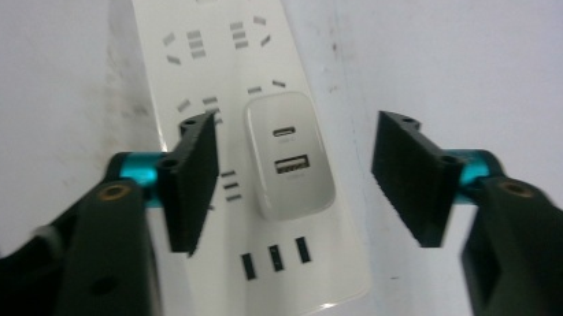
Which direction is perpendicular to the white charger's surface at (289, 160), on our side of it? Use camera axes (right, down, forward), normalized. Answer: (0.10, -0.21, -0.97)
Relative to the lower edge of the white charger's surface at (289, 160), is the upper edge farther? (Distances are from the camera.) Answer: Yes
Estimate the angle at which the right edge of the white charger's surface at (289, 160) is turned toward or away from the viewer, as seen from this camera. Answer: 7 degrees away
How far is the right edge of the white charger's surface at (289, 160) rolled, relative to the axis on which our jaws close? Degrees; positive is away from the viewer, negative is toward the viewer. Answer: 3
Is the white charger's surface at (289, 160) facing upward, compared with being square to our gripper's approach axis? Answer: Yes
